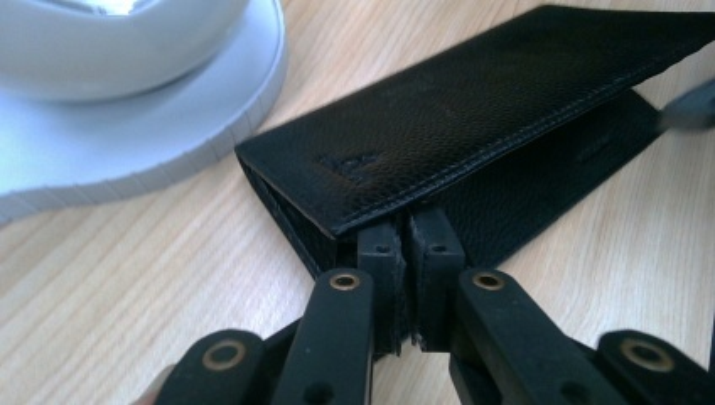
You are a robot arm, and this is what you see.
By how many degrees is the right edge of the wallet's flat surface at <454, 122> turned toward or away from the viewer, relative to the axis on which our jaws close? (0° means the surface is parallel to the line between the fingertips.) 11° toward
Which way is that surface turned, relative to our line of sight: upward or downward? Up
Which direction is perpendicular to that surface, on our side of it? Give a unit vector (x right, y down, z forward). (-0.19, -0.74, -0.64)
